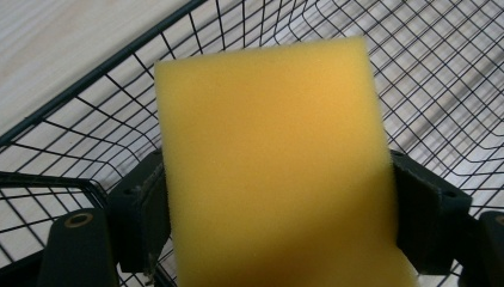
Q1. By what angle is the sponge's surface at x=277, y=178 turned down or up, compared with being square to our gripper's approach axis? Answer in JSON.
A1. {"direction": "up", "degrees": 22}

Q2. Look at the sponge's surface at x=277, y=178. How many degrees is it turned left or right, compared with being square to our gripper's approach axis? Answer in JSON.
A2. {"direction": "right", "degrees": 4}

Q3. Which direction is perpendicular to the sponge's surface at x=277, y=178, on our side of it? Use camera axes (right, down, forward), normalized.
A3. x=0.07, y=-0.08, z=-0.99

